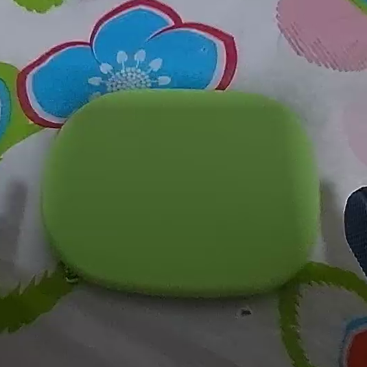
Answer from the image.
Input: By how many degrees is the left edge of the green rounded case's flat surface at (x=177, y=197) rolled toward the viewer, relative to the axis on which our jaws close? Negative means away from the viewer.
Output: -3
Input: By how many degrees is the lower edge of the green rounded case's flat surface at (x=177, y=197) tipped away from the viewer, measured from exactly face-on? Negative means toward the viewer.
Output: -17
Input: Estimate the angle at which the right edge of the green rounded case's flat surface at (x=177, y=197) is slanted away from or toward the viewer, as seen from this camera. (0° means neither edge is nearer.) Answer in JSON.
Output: {"direction": "toward", "degrees": 1}
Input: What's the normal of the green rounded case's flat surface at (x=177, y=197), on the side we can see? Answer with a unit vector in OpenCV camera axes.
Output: x=-0.01, y=-0.32, z=-0.95
